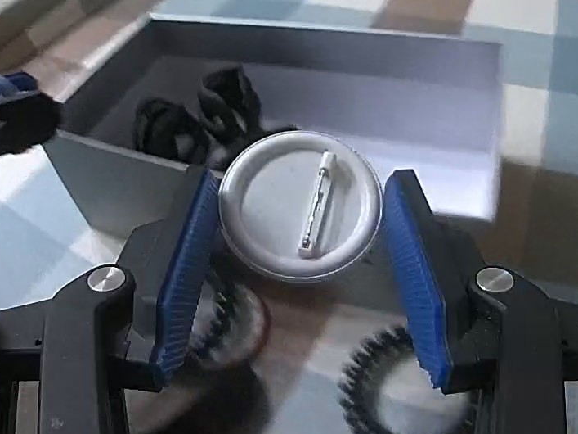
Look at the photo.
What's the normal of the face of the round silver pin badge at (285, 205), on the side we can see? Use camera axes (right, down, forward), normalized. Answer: [-0.07, -0.34, -0.94]
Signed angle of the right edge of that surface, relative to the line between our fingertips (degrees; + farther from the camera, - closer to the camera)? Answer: -3
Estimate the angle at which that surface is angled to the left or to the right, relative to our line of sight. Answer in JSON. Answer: {"direction": "left", "degrees": 4}
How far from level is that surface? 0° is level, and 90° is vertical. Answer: 19 deg
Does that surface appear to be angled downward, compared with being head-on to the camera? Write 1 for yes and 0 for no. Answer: 0
